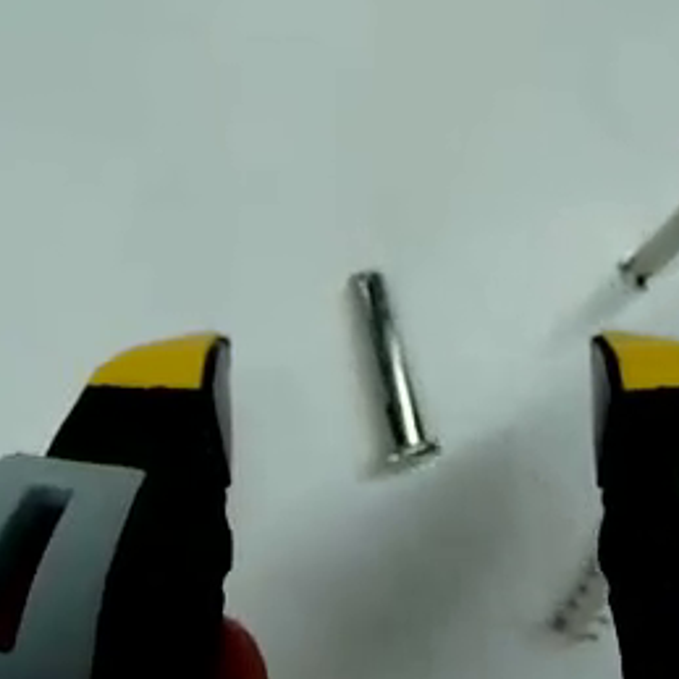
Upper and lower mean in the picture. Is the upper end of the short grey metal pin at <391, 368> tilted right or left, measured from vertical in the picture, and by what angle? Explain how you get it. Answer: Ends: upper <367, 270>; lower <415, 464>
Result: left by 14°
